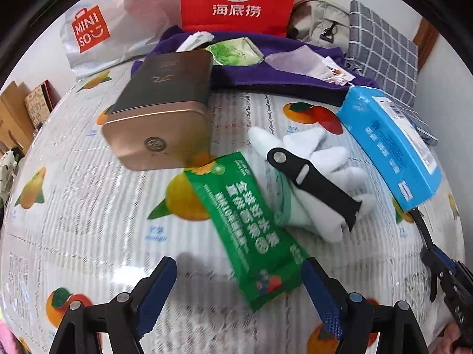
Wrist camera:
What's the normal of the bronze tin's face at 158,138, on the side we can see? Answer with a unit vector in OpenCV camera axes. (0.08, 0.83, -0.55)
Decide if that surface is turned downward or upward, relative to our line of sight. down
